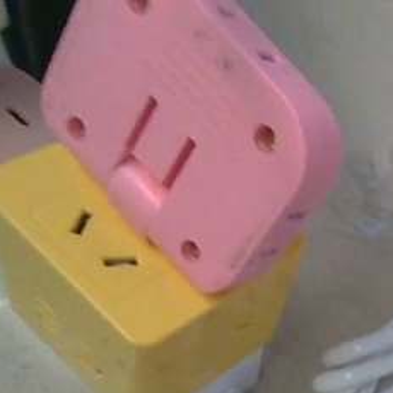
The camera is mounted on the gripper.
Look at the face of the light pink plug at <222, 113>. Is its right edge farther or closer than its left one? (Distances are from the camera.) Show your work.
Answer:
Normal (right, down, forward): x=-0.67, y=0.12, z=-0.74
Result: closer
